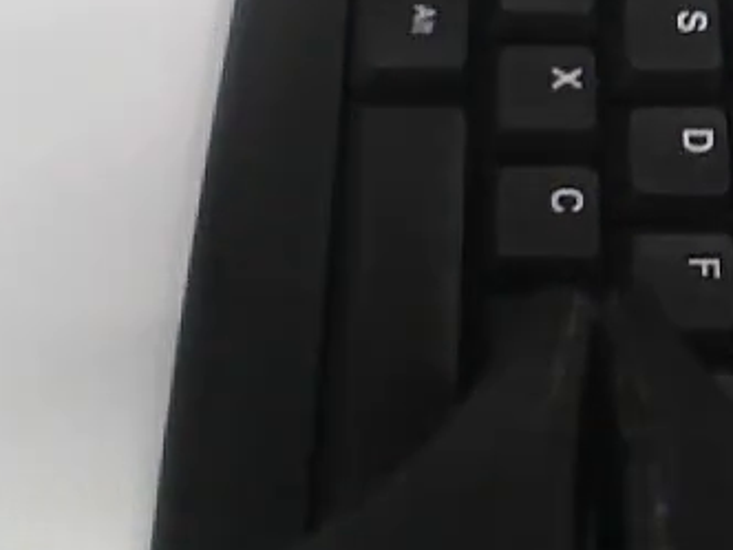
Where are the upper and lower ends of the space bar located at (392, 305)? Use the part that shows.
(414, 104) and (369, 522)
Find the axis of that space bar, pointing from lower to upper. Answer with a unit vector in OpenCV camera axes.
(0.10, -0.97, 0.21)
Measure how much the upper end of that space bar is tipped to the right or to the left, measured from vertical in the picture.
6 degrees right.
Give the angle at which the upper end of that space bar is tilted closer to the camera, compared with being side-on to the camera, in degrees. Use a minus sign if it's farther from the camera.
-11
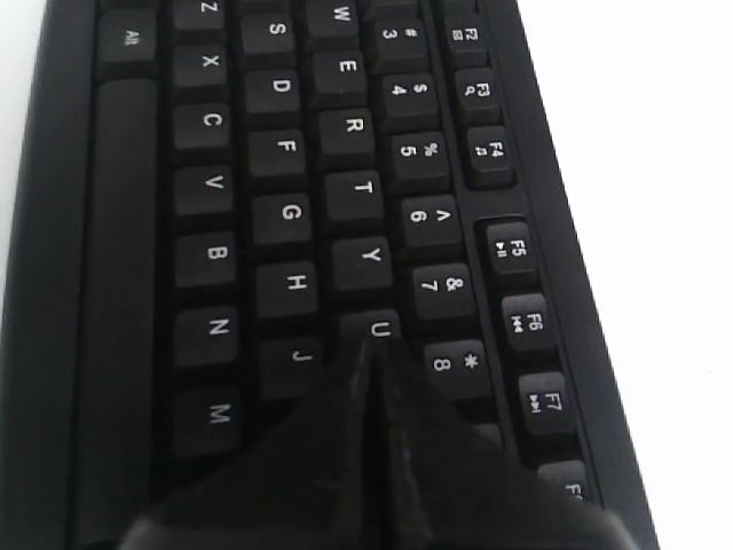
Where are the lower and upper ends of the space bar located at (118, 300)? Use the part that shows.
(110, 540) and (125, 77)
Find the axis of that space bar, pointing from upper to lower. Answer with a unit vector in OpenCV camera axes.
(0.12, 0.95, -0.30)
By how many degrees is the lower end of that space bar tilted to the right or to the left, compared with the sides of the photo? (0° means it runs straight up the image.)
2 degrees left.
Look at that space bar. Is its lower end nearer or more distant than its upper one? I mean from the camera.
Nearer.
